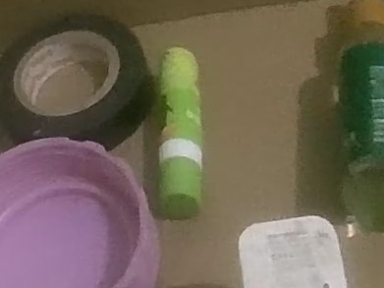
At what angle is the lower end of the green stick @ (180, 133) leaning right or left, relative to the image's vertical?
0 degrees
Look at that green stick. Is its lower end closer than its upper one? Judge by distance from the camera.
Yes
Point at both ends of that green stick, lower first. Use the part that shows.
(179, 220) and (178, 47)
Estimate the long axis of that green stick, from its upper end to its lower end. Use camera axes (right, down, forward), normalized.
(-0.03, 0.80, -0.60)
